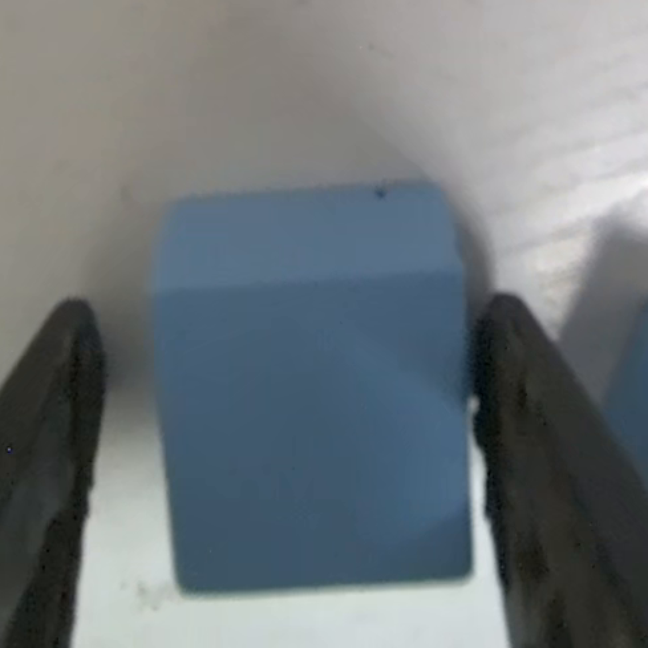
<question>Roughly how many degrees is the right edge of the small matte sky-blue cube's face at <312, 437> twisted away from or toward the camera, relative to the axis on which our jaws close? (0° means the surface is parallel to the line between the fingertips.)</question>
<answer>0°</answer>
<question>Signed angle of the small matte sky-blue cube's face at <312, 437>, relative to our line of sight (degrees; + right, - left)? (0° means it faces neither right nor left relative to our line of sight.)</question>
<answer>1</answer>
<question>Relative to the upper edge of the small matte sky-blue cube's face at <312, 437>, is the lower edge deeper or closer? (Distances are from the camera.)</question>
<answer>deeper</answer>
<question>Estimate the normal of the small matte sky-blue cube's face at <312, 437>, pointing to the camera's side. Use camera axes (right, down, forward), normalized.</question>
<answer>(0.03, 0.50, -0.87)</answer>
